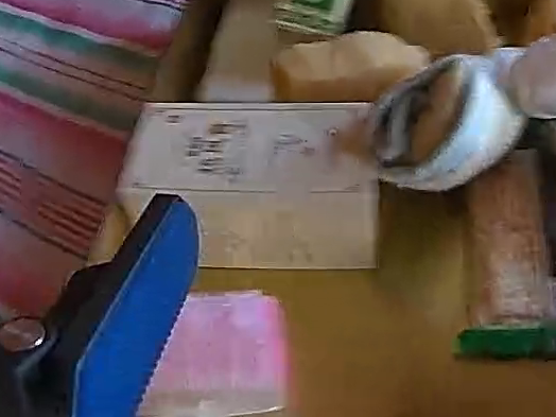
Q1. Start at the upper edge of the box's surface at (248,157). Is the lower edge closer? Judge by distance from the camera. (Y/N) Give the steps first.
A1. Normal (right, down, forward): x=-0.12, y=-0.59, z=-0.79
Result: Y

